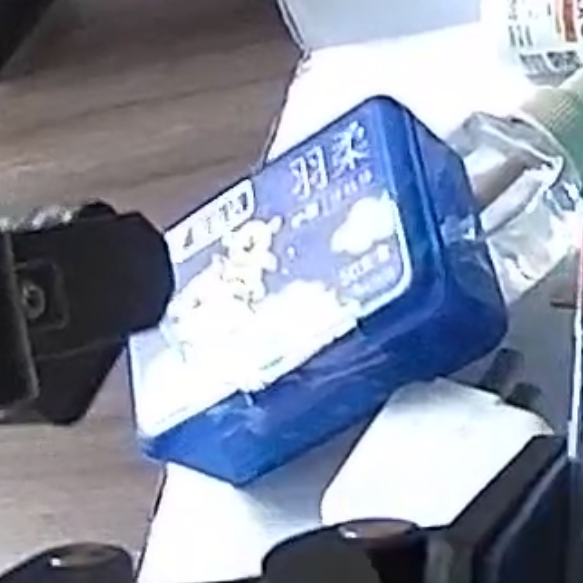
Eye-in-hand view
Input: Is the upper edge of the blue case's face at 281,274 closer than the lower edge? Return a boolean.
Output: false
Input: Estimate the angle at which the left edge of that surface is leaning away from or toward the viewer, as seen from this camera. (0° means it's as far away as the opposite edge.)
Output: away from the viewer by 42 degrees
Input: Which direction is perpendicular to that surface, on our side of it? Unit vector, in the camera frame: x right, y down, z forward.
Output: x=-0.62, y=-0.34, z=-0.71
